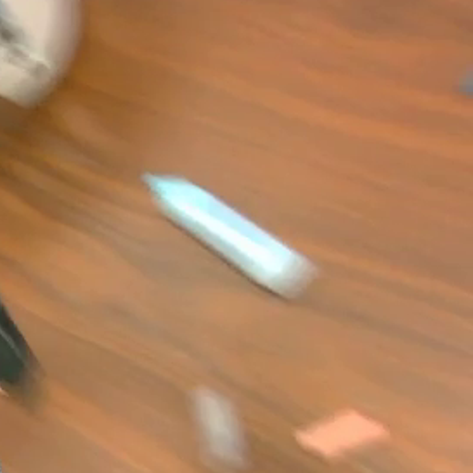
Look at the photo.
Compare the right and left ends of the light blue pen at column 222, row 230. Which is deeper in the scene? The left end.
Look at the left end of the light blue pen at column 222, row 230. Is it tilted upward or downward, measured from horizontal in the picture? Upward.
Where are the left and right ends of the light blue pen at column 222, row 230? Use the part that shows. column 145, row 175 and column 304, row 288
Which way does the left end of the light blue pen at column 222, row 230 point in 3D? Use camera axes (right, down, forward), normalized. x=-0.76, y=-0.58, z=0.29
